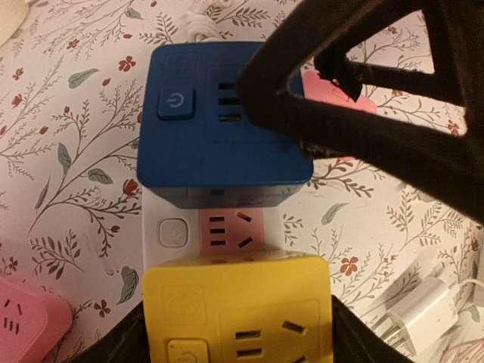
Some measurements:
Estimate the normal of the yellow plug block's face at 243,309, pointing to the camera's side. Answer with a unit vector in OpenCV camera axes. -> [0.06, -0.22, -0.97]
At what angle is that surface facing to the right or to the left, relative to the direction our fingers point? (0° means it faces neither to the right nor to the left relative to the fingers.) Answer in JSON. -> {"direction": "right", "degrees": 4}
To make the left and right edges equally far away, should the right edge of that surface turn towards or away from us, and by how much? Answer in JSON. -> {"turn": "towards", "degrees": 4}
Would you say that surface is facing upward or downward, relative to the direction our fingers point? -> Up.
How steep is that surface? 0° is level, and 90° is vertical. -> 1°.
